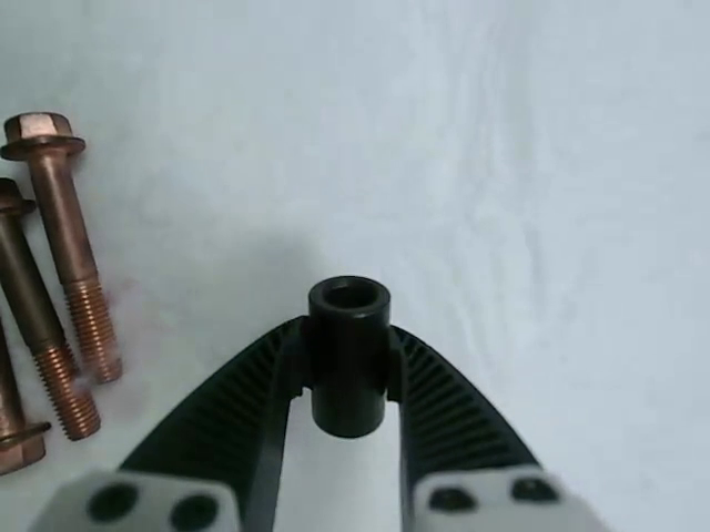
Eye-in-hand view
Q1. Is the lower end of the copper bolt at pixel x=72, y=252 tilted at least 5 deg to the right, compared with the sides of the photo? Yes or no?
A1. yes

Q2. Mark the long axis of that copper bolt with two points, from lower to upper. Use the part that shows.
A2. x=107, y=382 and x=35, y=112

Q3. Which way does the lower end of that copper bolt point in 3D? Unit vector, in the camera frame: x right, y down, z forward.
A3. (0.19, 0.97, 0.12)

